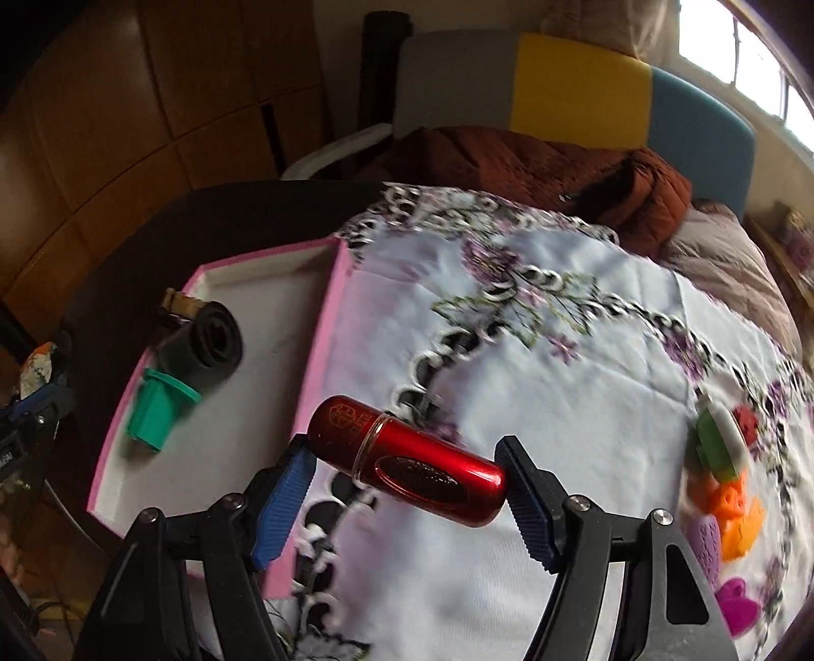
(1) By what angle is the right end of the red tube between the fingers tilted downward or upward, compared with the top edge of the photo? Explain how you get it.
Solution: Ends: right column 502, row 504; left column 312, row 415
Result: 25° down
